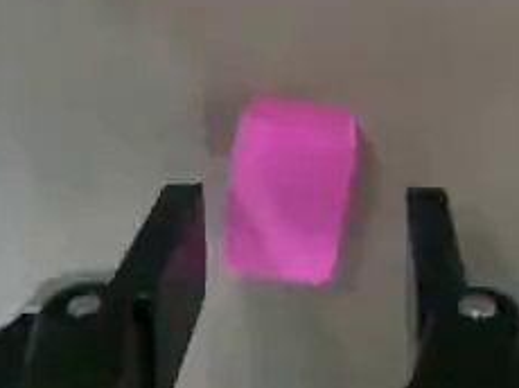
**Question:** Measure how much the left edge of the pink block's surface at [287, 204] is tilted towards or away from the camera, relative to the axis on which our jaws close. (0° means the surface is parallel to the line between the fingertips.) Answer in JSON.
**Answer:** {"direction": "towards", "degrees": 1}

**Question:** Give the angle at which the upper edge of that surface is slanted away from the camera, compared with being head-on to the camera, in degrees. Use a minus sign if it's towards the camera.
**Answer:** -28

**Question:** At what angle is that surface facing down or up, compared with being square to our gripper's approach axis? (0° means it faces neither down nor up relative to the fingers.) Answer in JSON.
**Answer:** {"direction": "down", "degrees": 4}

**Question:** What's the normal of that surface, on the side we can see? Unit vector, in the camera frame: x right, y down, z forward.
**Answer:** [-0.10, 0.45, -0.89]

